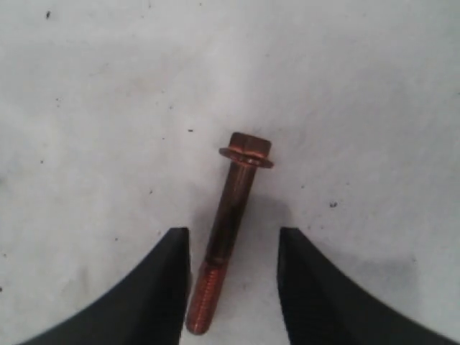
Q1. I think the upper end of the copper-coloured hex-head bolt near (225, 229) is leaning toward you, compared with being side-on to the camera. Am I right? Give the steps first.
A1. Ends: upper (252, 136); lower (195, 334)
Axis, lower to upper (right, down, forward): [0.27, -0.96, -0.12]
Result: yep

